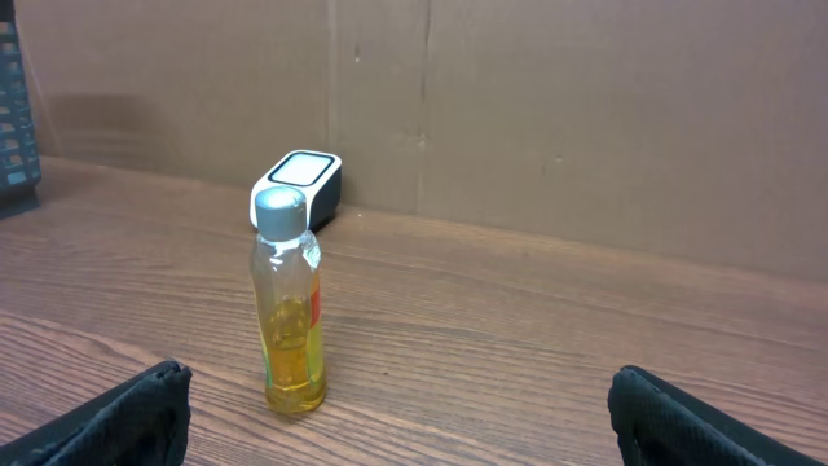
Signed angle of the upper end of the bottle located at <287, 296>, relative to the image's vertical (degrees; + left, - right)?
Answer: 5
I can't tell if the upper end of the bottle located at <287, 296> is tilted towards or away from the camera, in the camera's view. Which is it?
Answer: Towards
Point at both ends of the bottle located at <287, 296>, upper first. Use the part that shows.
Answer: <277, 186> and <298, 412>
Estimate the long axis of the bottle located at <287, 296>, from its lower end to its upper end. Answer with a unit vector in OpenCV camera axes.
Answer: x=0.02, y=-0.94, z=-0.34
